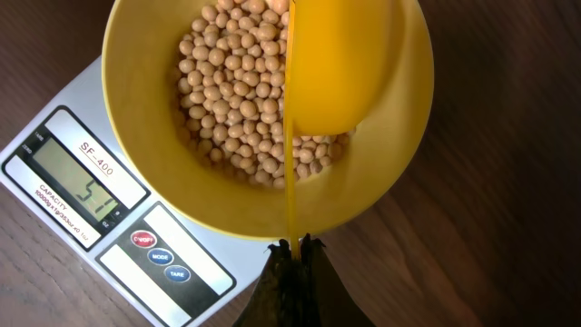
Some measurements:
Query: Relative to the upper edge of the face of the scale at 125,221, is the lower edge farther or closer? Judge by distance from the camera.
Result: farther
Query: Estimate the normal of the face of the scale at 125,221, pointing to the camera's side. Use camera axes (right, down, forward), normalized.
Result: x=0.01, y=0.17, z=-0.99
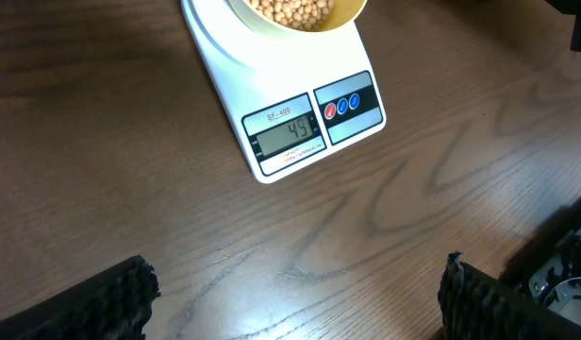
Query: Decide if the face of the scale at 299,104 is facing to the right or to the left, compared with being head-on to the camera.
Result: right
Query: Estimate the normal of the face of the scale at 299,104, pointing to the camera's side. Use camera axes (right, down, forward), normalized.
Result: x=0.39, y=0.04, z=-0.92
